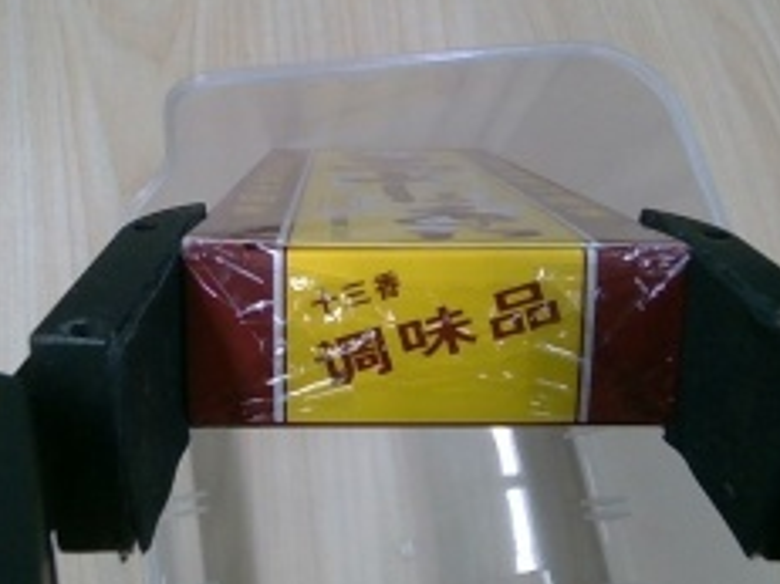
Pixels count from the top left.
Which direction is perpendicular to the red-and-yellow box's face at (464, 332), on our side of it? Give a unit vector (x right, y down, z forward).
[0.10, 0.28, -0.96]
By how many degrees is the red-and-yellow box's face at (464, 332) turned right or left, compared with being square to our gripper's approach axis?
right by 2°
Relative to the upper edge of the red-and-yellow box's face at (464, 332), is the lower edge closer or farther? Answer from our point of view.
farther
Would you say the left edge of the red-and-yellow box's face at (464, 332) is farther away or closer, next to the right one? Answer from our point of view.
closer
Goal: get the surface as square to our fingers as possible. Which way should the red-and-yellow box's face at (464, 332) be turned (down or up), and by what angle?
turn it down by 9°
